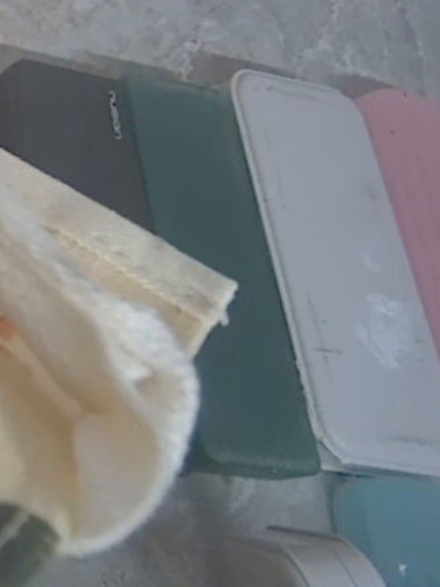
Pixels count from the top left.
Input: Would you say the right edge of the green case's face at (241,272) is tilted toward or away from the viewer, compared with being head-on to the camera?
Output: away from the viewer
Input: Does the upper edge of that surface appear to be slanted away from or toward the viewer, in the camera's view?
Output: away from the viewer
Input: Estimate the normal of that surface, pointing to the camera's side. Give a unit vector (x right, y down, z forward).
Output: (0.70, -0.26, -0.66)
